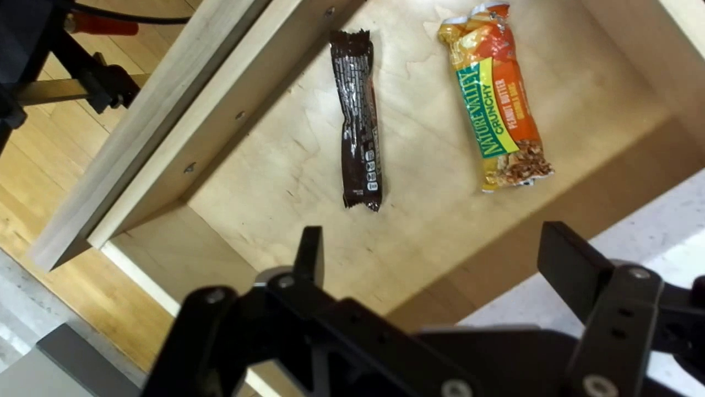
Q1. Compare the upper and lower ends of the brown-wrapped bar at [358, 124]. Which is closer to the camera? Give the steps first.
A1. Ends: upper [352, 28]; lower [364, 212]
Axis, lower to upper (right, down, forward): [-0.07, -0.91, -0.42]
Result: upper

